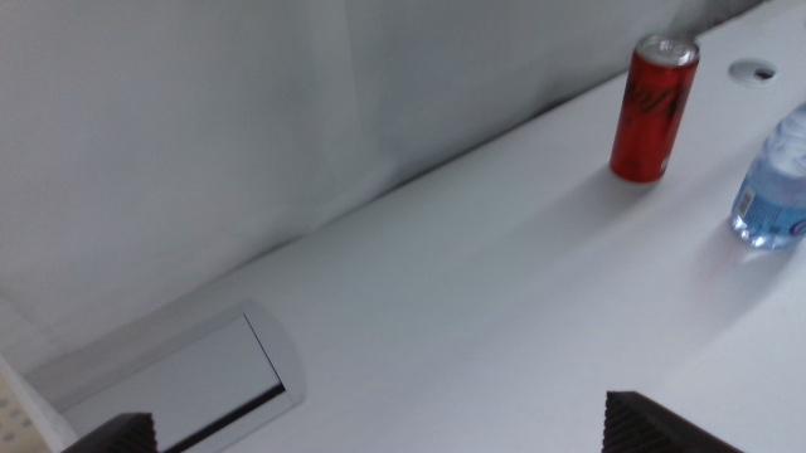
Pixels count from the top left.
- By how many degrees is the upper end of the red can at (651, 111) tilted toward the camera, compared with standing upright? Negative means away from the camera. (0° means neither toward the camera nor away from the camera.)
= -7
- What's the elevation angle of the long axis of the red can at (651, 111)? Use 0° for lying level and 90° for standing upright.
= 83 degrees
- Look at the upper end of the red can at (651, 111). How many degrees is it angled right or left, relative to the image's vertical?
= right by 15 degrees
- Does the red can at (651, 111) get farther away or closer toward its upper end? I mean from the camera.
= closer
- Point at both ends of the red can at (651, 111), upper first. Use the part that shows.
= (671, 36) and (632, 181)
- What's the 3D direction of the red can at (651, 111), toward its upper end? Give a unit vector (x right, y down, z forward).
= [-0.09, -0.69, -0.72]
